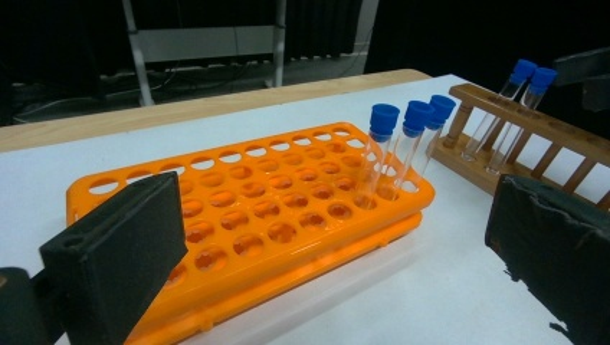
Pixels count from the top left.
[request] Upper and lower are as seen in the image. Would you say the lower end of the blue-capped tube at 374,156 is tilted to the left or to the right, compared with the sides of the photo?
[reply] left
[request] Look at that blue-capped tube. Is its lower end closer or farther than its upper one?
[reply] farther
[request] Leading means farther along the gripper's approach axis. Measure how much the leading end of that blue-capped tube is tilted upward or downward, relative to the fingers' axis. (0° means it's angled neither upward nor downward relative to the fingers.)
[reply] down by 68°
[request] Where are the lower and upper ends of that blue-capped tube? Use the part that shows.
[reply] 361,207 and 388,104
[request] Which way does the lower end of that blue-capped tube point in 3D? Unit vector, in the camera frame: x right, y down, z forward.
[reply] [-0.07, 0.76, 0.65]
